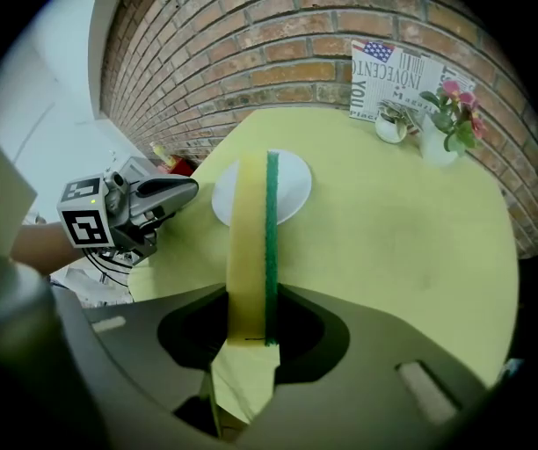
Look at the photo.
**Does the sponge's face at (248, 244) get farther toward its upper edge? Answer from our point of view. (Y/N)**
Y

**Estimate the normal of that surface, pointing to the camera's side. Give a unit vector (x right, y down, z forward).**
(0.06, -0.36, -0.93)

